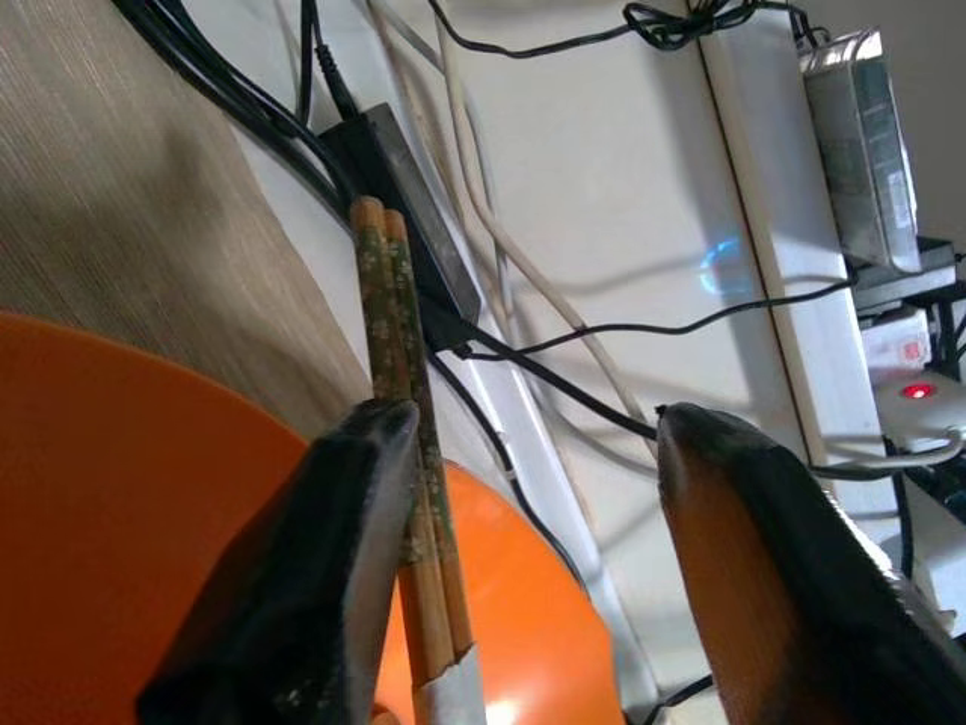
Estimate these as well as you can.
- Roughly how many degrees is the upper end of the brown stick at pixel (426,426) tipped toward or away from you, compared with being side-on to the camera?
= 18° away from me.
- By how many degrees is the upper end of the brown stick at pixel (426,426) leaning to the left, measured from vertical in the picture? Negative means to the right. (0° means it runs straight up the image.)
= 9
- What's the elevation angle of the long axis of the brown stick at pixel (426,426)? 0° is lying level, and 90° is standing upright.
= 3°.
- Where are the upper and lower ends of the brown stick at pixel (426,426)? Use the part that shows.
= (391,210) and (464,655)
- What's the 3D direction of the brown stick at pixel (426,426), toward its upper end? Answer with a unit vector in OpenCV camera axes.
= (-0.19, -0.91, 0.36)
